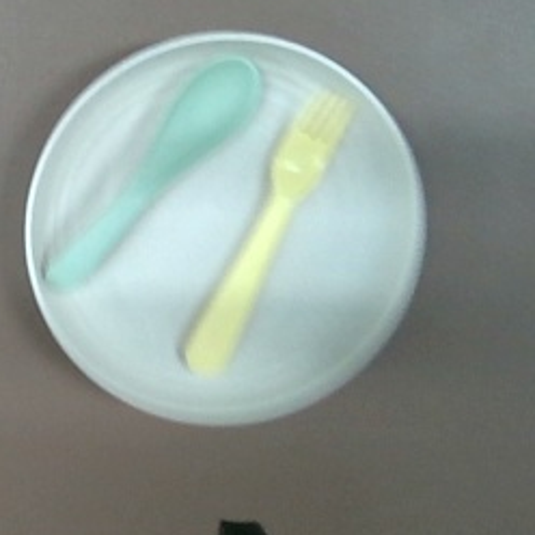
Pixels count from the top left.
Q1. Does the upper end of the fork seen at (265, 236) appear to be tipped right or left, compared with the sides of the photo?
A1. Right.

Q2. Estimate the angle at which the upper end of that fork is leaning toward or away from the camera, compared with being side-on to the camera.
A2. 0°.

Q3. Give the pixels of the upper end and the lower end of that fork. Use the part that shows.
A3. (335, 93) and (197, 373)

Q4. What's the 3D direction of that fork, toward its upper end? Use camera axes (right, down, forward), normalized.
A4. (0.43, -0.90, -0.03)

